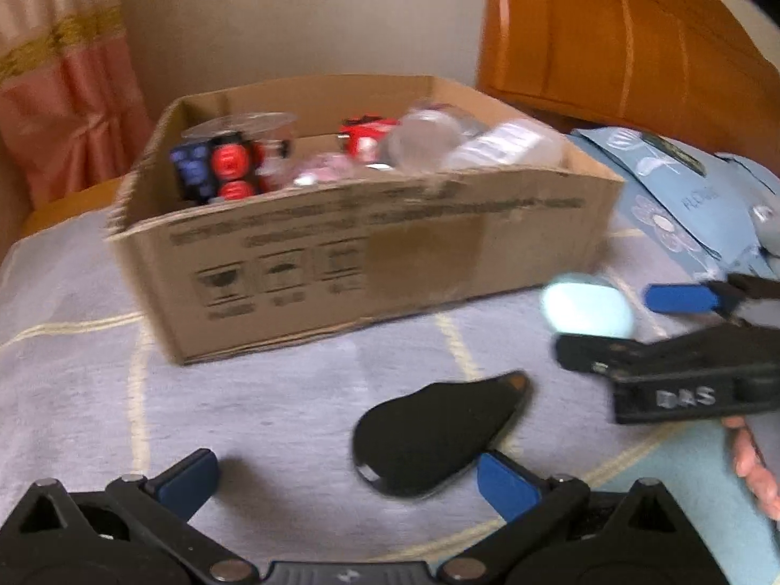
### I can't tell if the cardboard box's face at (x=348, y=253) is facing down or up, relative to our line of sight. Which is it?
Down.

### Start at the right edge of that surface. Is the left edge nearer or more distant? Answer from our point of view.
Nearer.

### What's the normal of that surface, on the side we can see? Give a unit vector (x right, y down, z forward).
x=0.35, y=0.64, z=-0.68

